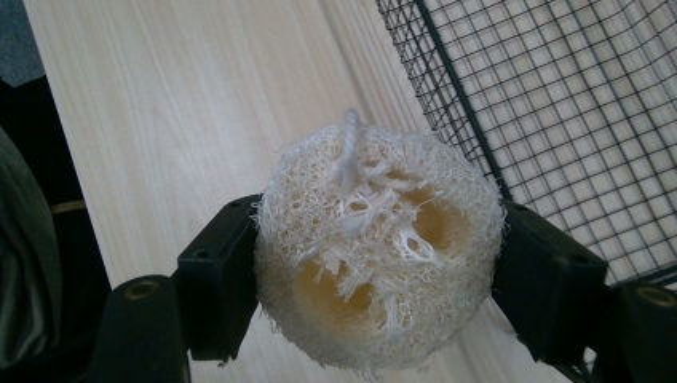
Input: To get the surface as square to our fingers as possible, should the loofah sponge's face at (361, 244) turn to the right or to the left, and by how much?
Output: turn it right by 1 degree
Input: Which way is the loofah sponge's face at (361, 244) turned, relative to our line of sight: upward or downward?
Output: down
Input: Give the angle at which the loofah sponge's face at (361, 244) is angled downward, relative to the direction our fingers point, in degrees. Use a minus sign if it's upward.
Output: -8
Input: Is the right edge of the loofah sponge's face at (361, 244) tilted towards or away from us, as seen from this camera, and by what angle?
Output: away by 3 degrees
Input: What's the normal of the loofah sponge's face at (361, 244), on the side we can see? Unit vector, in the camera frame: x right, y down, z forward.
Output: x=-0.01, y=0.18, z=-0.98
